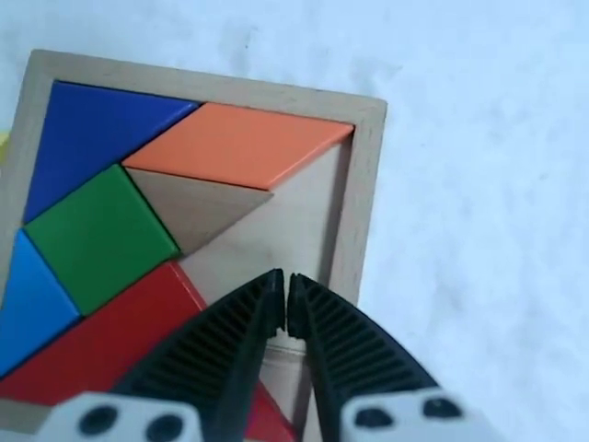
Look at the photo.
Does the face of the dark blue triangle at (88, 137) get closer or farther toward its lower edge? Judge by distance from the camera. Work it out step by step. Normal (right, down, forward): [0.03, -0.13, -0.99]
Result: closer
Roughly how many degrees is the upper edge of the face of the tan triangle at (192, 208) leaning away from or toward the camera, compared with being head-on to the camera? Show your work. Normal (right, down, forward): [0.05, -0.07, -1.00]
Result: 6° away from the camera
